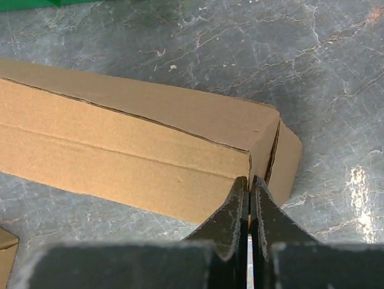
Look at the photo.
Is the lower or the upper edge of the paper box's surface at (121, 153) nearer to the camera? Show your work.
Normal (right, down, forward): [-0.41, 0.19, -0.89]
Result: the upper edge
